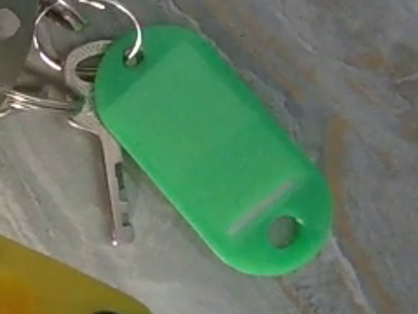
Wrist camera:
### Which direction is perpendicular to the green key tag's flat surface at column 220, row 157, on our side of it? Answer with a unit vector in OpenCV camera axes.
x=0.36, y=0.24, z=-0.90

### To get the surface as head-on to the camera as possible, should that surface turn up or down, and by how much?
turn it up by 15 degrees

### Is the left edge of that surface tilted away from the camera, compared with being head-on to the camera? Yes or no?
no

